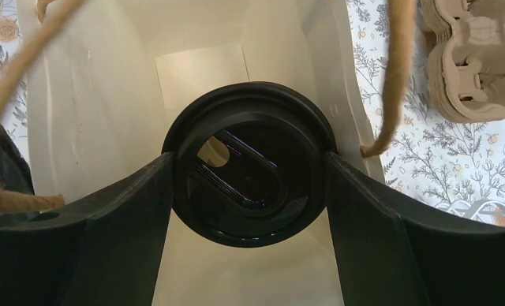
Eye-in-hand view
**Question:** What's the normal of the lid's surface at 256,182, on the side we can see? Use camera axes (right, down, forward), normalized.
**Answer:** (-0.01, 0.31, -0.95)

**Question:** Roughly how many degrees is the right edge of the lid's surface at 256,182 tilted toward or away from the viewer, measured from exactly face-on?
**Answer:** 0 deg

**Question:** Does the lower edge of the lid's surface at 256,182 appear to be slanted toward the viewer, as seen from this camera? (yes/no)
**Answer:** no

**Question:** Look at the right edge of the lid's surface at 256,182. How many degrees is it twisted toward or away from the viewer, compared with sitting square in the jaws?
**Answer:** 0 deg

